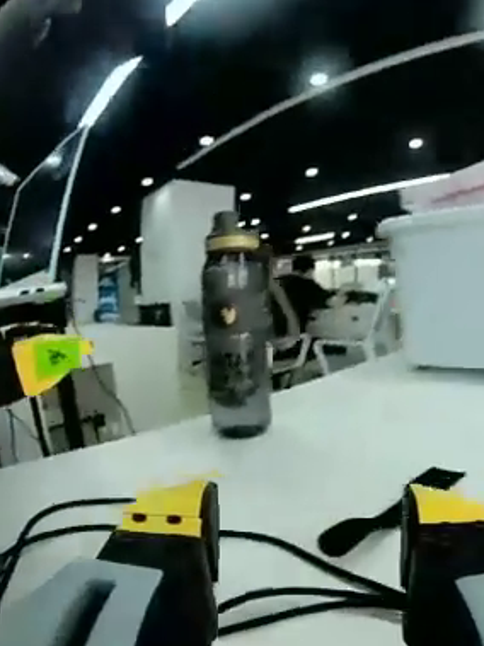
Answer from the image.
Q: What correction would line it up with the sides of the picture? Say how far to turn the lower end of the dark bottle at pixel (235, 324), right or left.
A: turn it left by 1 degree
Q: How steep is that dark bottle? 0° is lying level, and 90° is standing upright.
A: 85 degrees
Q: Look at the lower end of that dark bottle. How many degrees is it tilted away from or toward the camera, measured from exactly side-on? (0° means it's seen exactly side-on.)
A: 0 degrees
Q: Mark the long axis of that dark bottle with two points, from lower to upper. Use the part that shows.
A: (241, 437) and (235, 211)
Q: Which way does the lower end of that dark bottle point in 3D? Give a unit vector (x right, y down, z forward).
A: x=0.02, y=1.00, z=0.00
